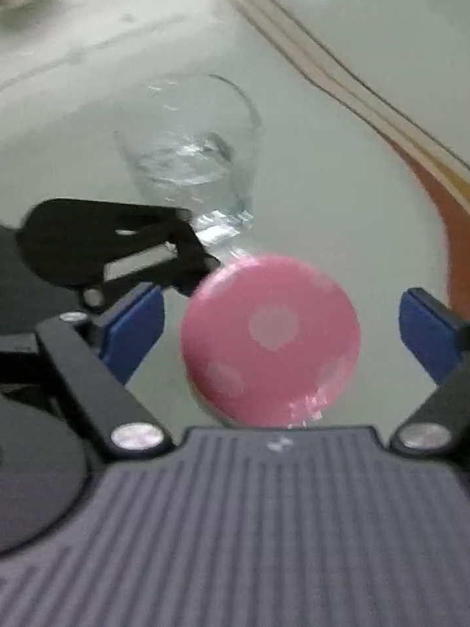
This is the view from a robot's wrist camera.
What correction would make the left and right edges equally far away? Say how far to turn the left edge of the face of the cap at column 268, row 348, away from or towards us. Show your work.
Normal (right, down, forward): x=0.04, y=-0.19, z=-0.98
Result: turn it 6° away from us
